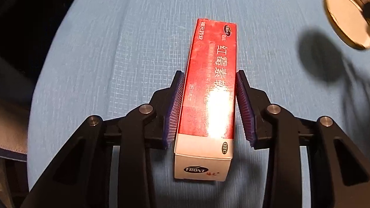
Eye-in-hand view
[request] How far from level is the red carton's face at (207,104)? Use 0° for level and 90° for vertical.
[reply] 8 degrees
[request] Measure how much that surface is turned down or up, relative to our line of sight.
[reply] 18 degrees up
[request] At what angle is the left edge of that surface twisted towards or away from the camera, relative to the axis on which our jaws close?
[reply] 5 degrees towards the camera
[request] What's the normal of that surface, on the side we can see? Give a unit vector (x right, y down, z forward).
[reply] x=-0.02, y=-0.31, z=-0.95
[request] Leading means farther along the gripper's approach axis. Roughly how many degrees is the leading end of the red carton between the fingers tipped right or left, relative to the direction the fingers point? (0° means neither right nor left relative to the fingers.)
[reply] 6 degrees right
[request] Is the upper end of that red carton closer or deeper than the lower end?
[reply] Deeper
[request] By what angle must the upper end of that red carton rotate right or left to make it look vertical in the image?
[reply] Turn it 6 degrees left
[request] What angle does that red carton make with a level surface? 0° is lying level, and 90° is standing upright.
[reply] 6 degrees
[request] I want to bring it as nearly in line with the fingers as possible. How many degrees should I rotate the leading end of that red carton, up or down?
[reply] Turn it 33 degrees down
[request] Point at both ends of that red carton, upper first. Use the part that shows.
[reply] (216,20) and (200,181)
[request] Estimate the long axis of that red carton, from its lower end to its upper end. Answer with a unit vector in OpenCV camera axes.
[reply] x=0.16, y=-0.94, z=0.30
